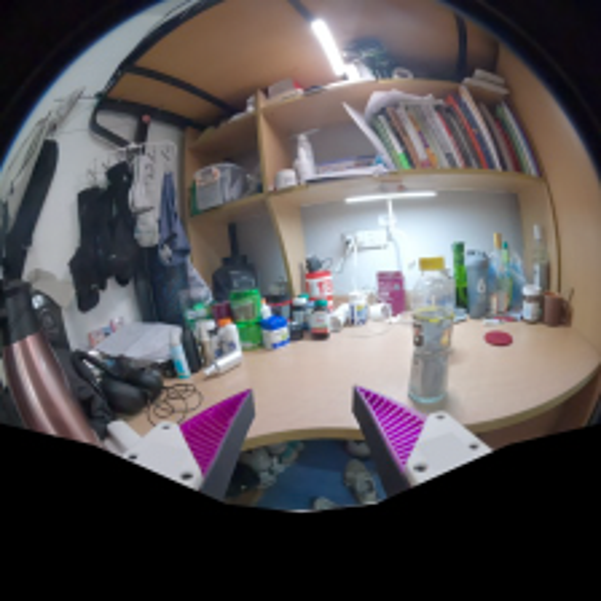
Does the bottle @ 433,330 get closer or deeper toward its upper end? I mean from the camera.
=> closer
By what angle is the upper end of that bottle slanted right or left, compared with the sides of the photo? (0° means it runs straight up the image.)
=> 2 degrees right
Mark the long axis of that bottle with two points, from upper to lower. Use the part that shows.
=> 432,258 and 426,401
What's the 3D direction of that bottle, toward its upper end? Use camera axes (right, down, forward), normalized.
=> x=-0.09, y=-0.99, z=-0.13
